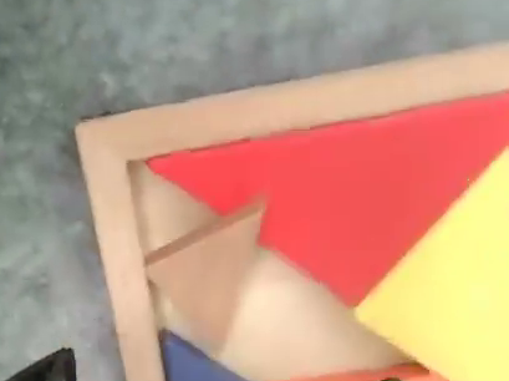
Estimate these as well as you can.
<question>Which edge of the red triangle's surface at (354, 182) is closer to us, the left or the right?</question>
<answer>The left edge</answer>
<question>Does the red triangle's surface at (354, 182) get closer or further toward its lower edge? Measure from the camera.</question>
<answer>Further</answer>
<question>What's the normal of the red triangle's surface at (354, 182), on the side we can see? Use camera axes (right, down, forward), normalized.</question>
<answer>[0.25, 0.25, -0.94]</answer>
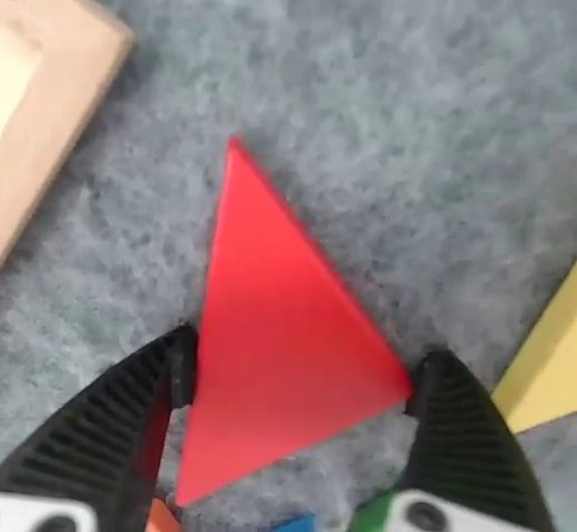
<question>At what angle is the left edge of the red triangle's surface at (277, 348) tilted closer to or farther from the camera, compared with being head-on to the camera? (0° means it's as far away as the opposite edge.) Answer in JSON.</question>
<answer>{"direction": "none", "degrees": 0}</answer>
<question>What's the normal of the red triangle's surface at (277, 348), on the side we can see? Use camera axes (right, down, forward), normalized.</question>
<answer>[0.02, 0.47, -0.88]</answer>
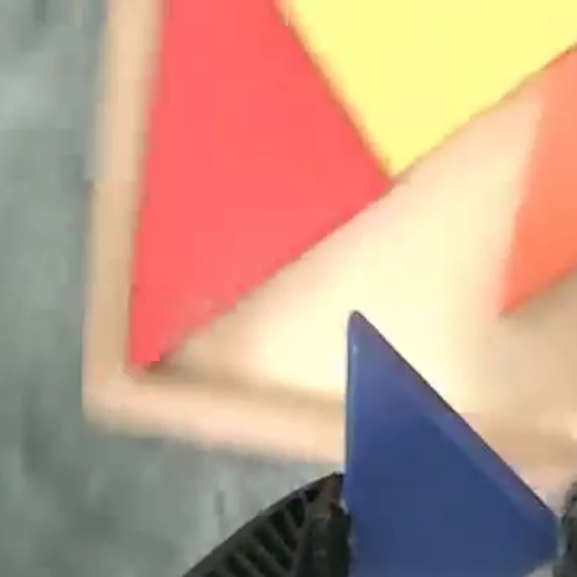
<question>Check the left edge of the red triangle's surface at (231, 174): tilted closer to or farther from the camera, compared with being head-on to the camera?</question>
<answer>Farther</answer>
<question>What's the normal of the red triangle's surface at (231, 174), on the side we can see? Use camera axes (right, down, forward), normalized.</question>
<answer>[-0.27, 0.13, -0.95]</answer>
